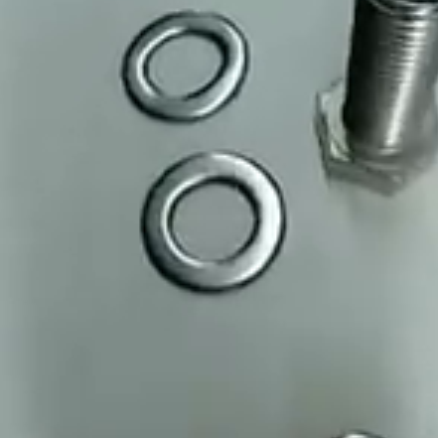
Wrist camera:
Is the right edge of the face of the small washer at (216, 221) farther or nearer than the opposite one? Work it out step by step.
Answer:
Normal (right, down, forward): [-0.14, -0.32, -0.94]
Result: nearer
